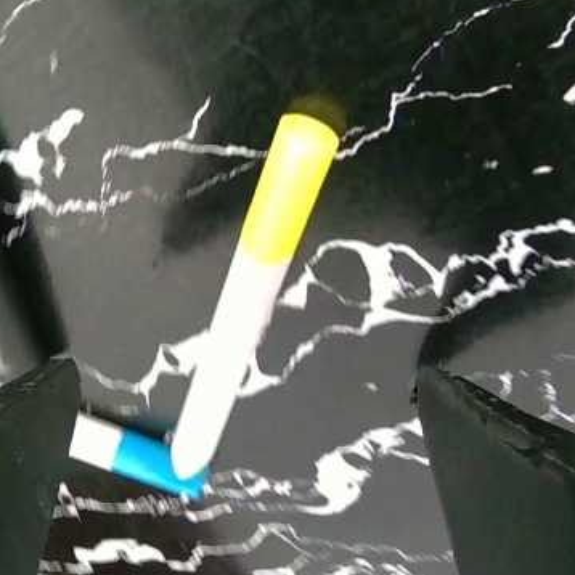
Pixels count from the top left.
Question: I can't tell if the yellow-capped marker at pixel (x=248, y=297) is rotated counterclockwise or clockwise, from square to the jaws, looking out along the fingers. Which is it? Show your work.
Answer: Ends: upper (x=313, y=118); lower (x=183, y=477)
Axis, lower to upper (right, down, forward): [0.29, -0.69, -0.66]
Fingers: [-0.02, -0.75, 0.66]
Result: Clockwise

